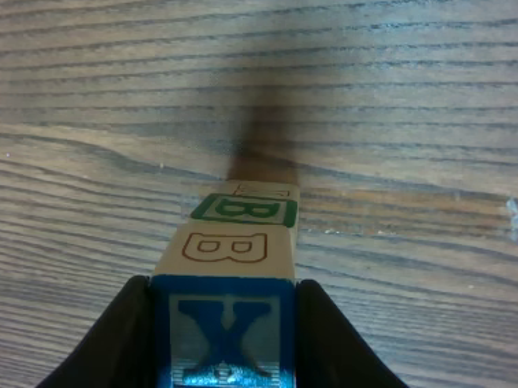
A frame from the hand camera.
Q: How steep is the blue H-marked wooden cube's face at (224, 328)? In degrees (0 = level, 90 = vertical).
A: 10°
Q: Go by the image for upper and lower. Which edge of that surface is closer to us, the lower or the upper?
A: the upper edge
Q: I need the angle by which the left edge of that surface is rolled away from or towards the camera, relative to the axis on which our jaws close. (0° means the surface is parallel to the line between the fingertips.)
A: away from the camera by 5°
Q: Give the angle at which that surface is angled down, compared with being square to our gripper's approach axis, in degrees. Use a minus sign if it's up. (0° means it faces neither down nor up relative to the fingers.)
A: -26
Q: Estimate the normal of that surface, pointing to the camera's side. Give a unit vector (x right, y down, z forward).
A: (-0.04, 0.09, -0.99)
